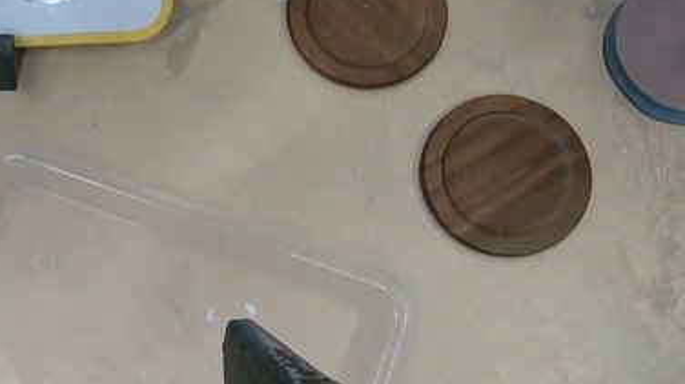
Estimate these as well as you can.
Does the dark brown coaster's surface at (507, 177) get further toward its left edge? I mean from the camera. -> no
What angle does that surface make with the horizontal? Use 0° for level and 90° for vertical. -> 1 deg
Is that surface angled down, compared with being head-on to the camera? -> no
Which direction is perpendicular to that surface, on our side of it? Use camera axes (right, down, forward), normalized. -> x=0.23, y=-0.17, z=-0.96
